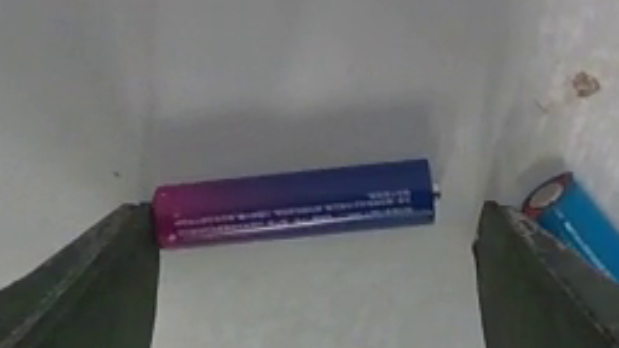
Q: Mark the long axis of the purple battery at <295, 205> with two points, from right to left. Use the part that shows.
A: <436, 190> and <153, 220>
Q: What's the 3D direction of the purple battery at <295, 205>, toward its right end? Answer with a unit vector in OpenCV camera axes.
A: (0.99, -0.10, 0.03)
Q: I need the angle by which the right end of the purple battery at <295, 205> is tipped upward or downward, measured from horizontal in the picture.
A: 6 deg upward
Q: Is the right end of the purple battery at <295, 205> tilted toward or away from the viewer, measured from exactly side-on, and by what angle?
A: 1 deg away from the viewer
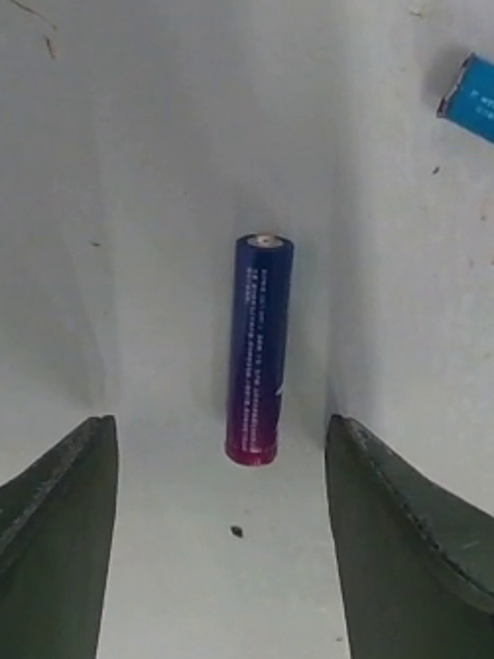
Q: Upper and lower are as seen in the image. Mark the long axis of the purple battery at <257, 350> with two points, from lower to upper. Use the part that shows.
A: <248, 465> and <267, 234>
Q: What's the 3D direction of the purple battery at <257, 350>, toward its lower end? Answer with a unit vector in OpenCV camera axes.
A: (-0.07, 0.94, 0.33)
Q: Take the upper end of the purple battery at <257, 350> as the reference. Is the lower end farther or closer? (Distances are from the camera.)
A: Farther
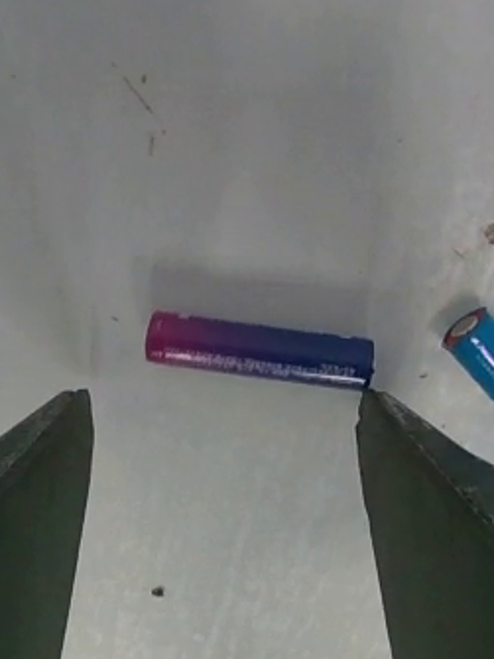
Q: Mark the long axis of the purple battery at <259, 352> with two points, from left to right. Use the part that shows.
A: <146, 336> and <373, 367>
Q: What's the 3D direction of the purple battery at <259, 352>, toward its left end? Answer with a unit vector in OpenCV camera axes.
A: (-0.99, -0.14, -0.01)
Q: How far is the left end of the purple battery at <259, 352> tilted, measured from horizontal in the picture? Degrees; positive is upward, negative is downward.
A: 8
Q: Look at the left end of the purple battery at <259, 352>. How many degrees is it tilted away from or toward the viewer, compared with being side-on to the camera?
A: 2 deg toward the viewer
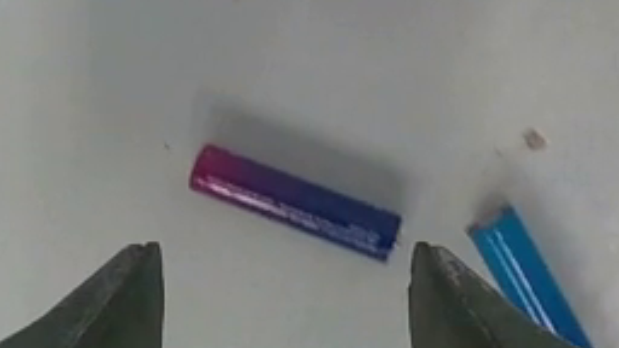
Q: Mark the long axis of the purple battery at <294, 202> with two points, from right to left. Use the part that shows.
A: <394, 240> and <194, 164>
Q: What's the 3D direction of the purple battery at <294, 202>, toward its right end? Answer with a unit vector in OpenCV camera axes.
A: (0.94, 0.35, -0.04)
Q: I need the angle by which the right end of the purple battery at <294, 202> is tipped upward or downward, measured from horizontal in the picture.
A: 21 deg downward
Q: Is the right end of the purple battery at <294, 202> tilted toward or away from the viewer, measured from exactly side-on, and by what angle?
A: 3 deg toward the viewer
